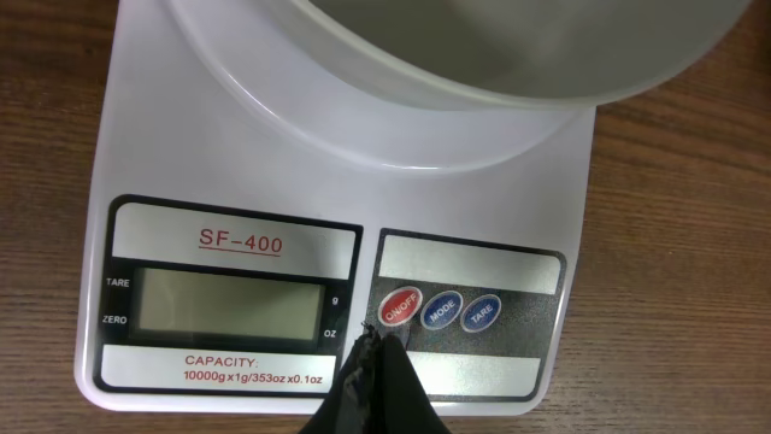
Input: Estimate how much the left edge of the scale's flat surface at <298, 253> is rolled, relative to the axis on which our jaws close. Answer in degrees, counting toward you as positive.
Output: 14
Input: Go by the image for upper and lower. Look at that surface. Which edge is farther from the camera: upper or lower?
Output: The lower edge.
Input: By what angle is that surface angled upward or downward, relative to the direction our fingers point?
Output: Upward by 20°.
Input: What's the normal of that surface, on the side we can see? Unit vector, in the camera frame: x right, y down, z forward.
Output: [0.23, 0.10, -0.97]
